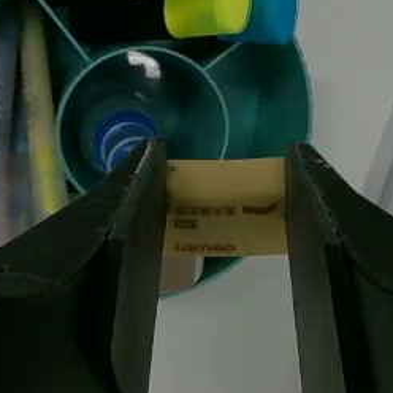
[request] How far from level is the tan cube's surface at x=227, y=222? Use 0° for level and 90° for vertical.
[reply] 16°
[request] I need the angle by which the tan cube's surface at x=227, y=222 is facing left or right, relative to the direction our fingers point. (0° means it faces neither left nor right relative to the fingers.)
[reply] 2° right
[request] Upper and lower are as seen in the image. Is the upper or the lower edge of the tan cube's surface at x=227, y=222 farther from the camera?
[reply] Lower
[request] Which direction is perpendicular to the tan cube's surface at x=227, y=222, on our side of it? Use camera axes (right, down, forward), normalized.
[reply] x=-0.04, y=0.39, z=-0.92
